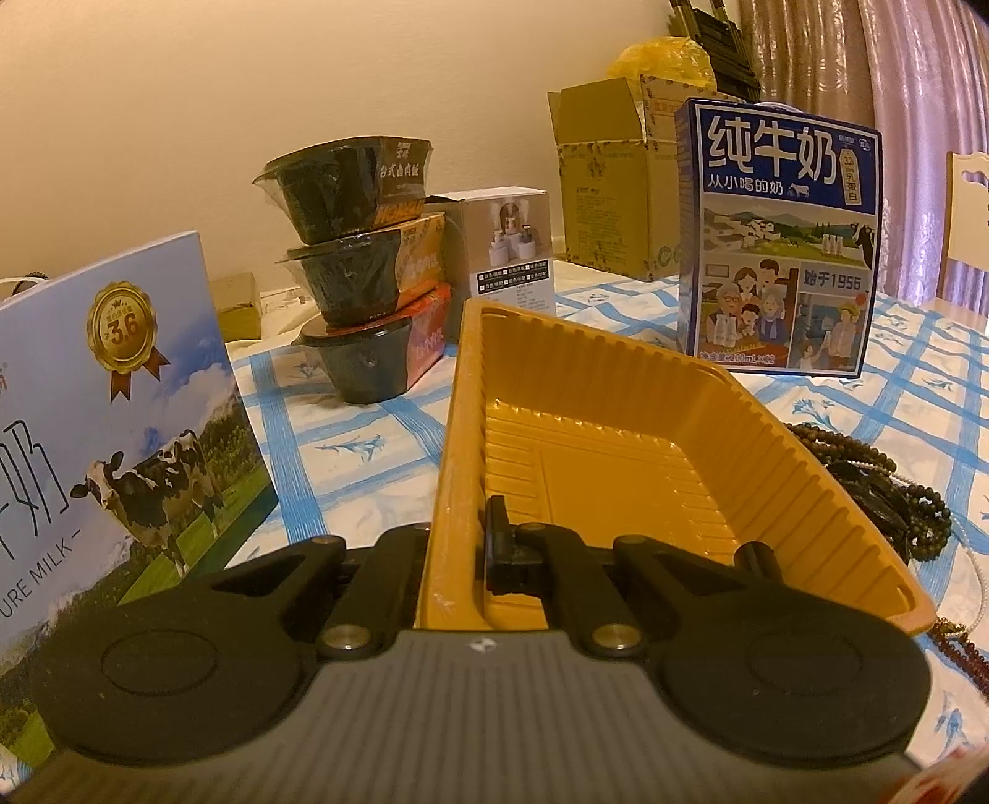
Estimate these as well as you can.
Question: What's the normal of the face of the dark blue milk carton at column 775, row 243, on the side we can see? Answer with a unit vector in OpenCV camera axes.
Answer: x=-0.23, y=0.45, z=-0.86

